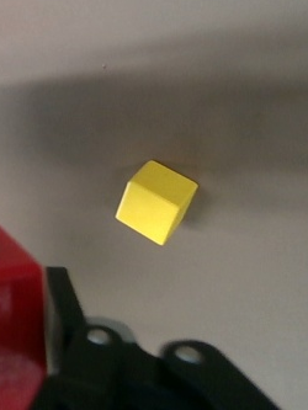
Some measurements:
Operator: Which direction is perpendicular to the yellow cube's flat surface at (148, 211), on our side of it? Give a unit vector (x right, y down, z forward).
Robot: (-0.45, 0.38, -0.81)
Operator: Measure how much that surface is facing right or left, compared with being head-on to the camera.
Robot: 30 degrees left
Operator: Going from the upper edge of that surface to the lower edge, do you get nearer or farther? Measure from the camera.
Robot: Farther
